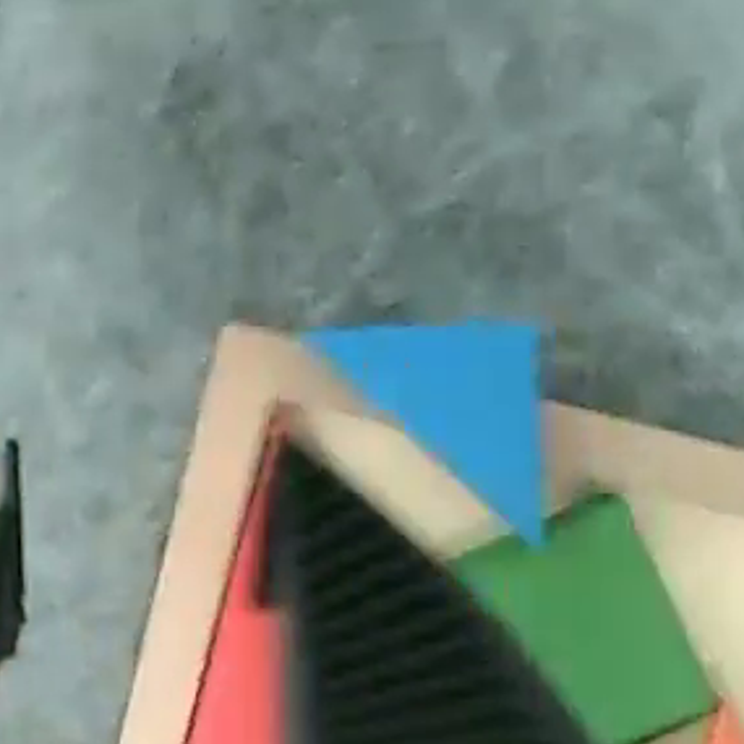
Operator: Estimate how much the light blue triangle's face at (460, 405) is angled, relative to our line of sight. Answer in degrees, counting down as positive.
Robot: 4
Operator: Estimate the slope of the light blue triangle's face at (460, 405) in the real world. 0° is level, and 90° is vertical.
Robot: 4 degrees
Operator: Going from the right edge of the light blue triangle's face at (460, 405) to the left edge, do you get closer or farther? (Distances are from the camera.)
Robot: Closer
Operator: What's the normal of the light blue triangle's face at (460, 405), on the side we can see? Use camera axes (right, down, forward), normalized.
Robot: x=0.09, y=0.04, z=-1.00
